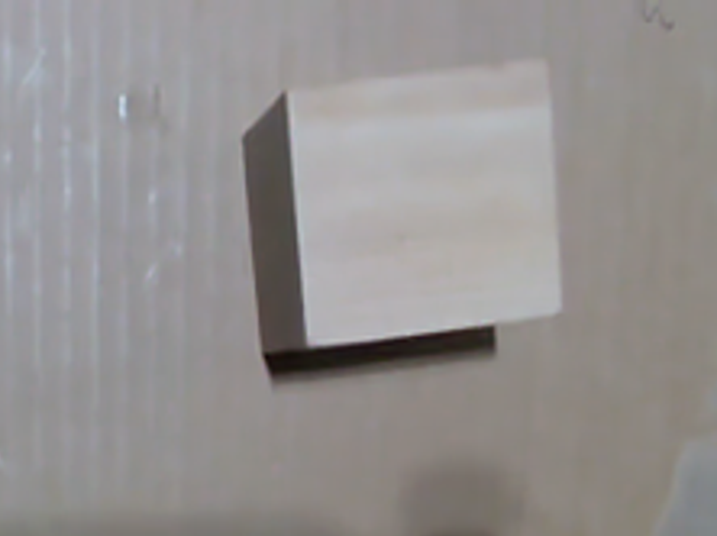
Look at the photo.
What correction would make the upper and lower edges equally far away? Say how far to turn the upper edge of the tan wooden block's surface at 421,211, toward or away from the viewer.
turn it toward the viewer by 4°
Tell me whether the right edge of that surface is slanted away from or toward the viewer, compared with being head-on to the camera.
away
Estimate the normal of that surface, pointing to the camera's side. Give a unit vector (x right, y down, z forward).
[0.23, -0.03, -0.97]
